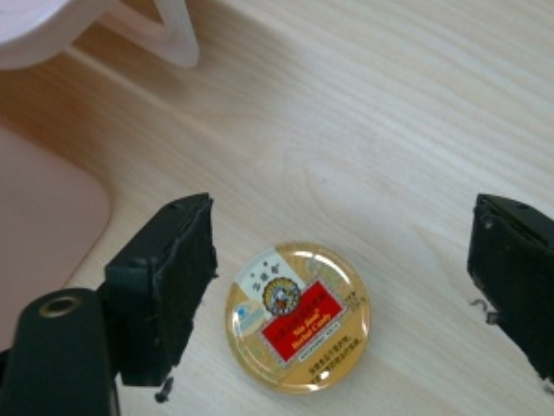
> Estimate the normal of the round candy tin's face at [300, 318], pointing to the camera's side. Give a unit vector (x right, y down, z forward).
(-0.07, -0.19, -0.98)
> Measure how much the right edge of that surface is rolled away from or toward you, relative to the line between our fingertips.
0°.
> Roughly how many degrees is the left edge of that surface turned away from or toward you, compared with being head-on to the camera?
1° away.
